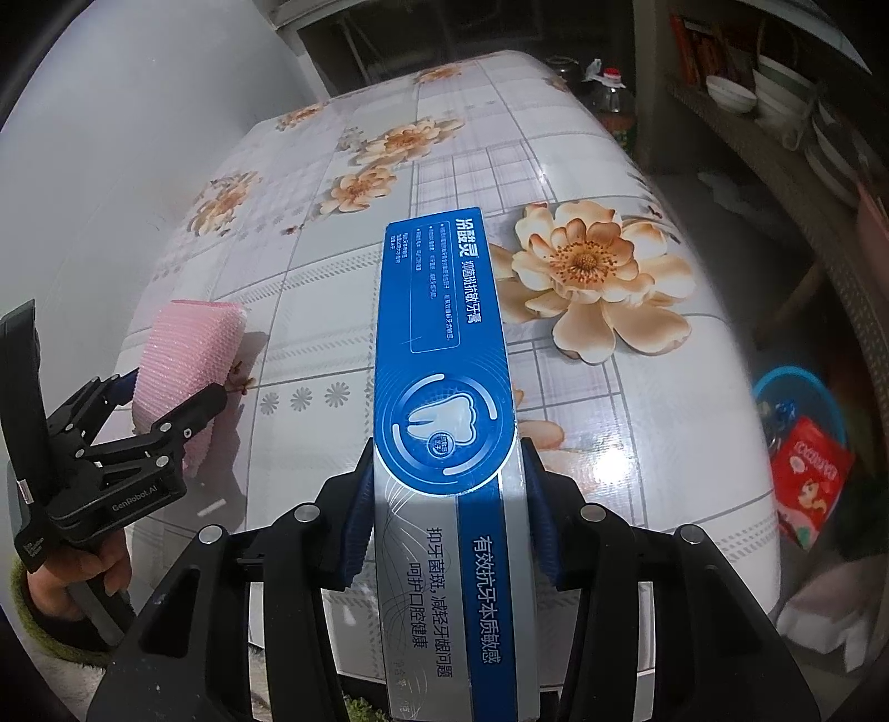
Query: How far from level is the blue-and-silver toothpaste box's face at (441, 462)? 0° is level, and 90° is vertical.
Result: 4 deg
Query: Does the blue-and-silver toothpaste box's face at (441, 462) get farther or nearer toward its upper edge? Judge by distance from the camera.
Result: farther
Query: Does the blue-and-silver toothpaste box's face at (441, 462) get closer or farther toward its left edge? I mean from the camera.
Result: farther
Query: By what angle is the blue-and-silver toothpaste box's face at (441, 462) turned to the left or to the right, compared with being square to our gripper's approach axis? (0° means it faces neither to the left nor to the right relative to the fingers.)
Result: 14 deg to the left
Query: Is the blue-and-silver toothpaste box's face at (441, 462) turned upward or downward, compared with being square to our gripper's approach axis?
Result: upward
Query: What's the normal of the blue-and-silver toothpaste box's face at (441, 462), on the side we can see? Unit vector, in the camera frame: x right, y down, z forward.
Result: x=-0.20, y=-0.43, z=-0.88
